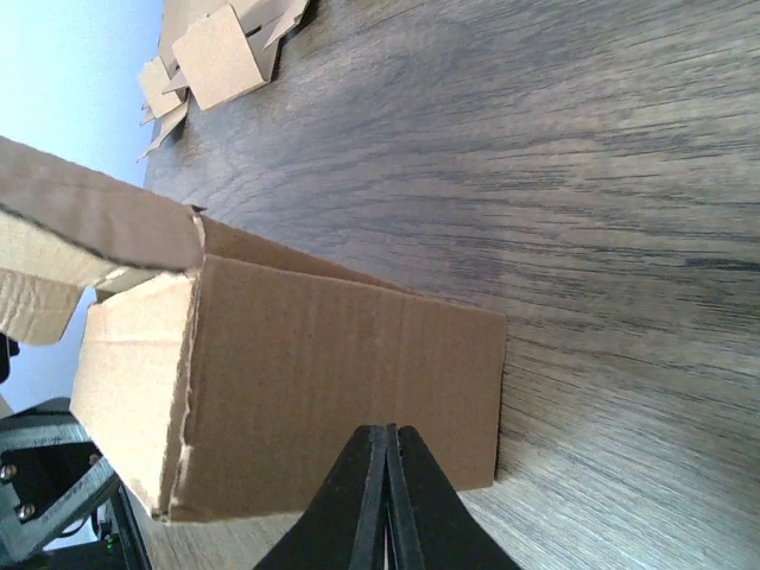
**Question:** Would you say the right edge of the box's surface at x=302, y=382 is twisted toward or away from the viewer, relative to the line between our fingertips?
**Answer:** away

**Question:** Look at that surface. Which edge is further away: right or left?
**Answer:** right

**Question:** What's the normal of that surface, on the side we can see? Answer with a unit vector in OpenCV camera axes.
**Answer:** [0.61, -0.09, -0.79]

